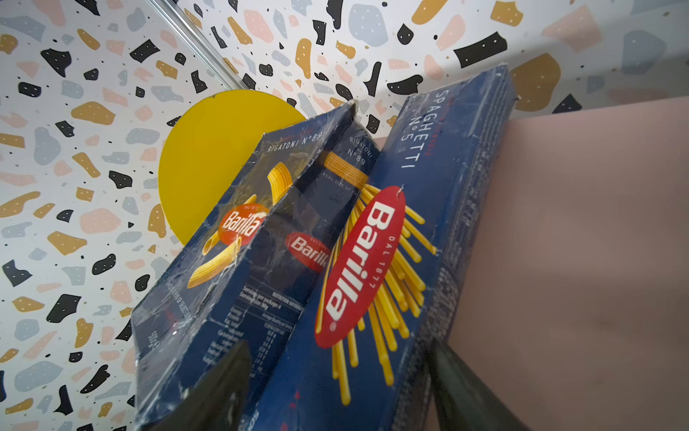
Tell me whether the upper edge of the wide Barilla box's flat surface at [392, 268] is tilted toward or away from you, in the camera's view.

away from me

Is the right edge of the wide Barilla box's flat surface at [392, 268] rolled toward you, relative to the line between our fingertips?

yes

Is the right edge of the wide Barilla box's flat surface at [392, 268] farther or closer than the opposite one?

closer

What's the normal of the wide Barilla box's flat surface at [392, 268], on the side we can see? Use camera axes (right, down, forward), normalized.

x=-0.56, y=-0.58, z=-0.59

